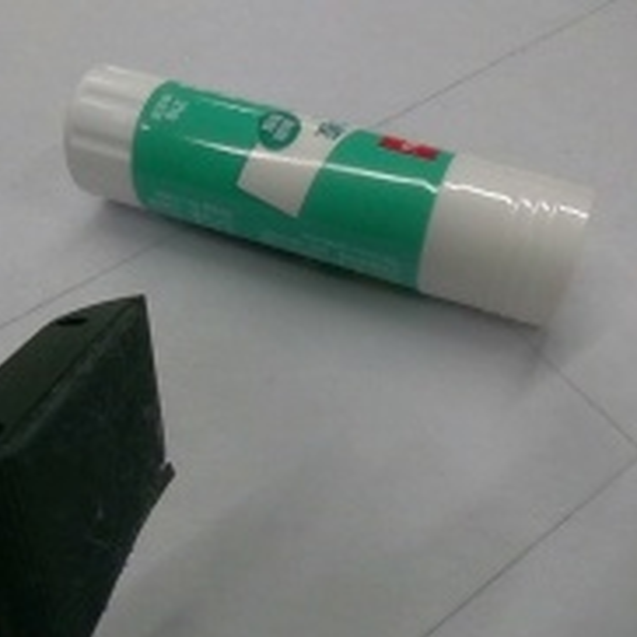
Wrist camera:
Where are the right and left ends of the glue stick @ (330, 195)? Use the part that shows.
(575, 262) and (66, 123)
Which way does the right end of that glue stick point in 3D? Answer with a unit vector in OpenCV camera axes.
x=0.93, y=0.27, z=-0.23
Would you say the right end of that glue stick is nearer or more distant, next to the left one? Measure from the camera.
nearer
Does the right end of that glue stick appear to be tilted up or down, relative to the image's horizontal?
down
